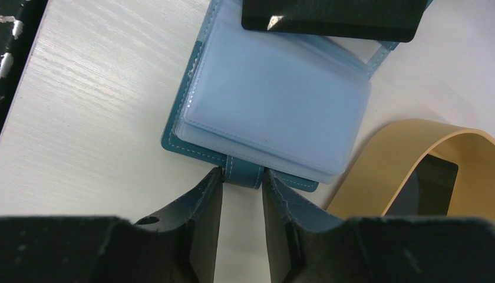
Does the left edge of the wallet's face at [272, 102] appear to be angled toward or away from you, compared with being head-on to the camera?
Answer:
toward
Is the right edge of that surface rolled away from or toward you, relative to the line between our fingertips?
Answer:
away
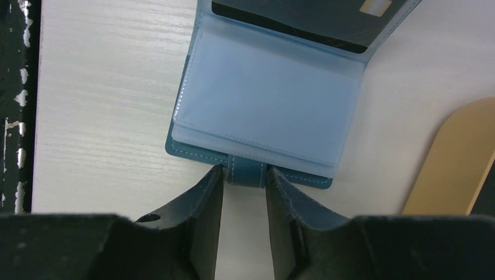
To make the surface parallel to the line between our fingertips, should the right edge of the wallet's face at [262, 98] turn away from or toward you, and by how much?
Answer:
turn it 6 degrees toward me
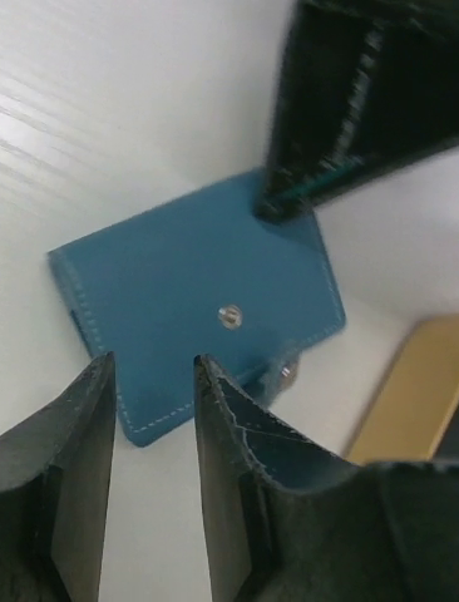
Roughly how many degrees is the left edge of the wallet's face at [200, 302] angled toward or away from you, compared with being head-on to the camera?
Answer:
25 degrees toward
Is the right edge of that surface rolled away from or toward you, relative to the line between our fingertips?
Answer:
away
